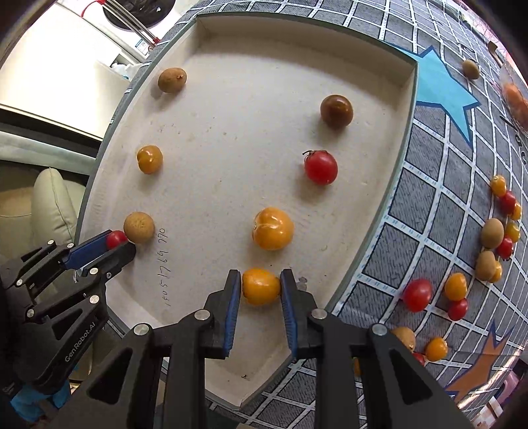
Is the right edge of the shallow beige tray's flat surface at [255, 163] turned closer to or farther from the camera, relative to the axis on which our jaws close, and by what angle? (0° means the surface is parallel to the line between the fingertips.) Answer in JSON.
{"direction": "closer", "degrees": 12}
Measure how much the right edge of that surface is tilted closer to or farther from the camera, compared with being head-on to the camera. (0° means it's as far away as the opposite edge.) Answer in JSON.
{"direction": "closer", "degrees": 14}
